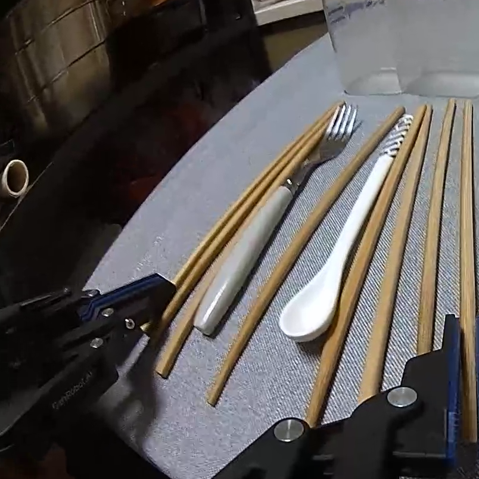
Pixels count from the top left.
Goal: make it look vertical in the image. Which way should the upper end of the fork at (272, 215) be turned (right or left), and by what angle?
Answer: turn it left by 36 deg
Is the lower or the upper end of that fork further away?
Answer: upper
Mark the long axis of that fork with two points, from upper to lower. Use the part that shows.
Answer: (359, 110) and (198, 330)
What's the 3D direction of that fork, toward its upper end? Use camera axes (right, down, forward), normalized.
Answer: [0.54, -0.69, 0.49]
